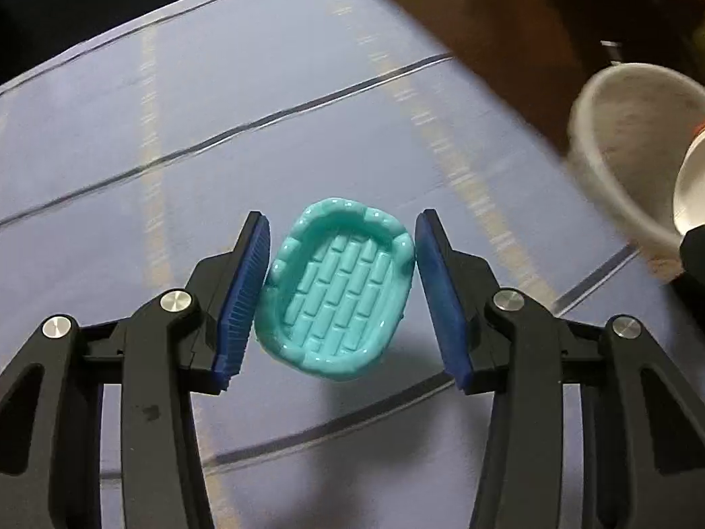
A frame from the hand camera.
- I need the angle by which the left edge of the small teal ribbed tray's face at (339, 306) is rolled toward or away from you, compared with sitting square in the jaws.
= 2° away
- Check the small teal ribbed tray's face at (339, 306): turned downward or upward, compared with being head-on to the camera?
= up
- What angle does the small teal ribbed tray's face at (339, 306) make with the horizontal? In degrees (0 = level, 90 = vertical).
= 4°
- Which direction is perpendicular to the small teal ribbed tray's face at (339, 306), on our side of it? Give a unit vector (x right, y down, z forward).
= (0.00, -0.38, -0.93)
